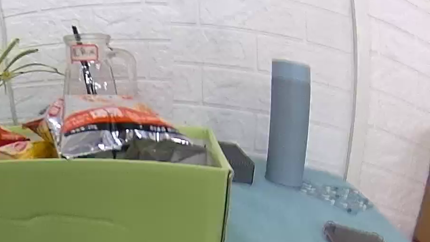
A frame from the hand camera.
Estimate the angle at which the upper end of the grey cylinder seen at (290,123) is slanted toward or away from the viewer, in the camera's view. 5° toward the viewer.
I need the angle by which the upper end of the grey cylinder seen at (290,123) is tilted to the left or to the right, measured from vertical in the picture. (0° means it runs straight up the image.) 5° to the right.
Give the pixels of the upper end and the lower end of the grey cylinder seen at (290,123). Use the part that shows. (292,61) and (283,185)
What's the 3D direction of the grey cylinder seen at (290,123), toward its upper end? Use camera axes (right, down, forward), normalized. x=0.08, y=-0.99, z=-0.11
